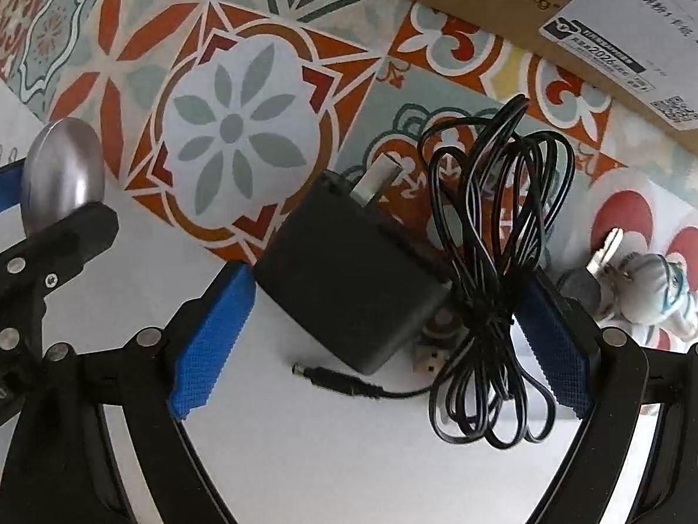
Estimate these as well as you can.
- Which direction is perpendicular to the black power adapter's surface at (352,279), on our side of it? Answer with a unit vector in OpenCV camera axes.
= x=-0.30, y=0.22, z=-0.93
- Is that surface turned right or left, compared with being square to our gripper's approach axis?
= left
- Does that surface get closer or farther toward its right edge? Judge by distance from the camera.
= closer
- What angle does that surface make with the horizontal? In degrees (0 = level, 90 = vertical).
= 9°
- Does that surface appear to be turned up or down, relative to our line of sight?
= down
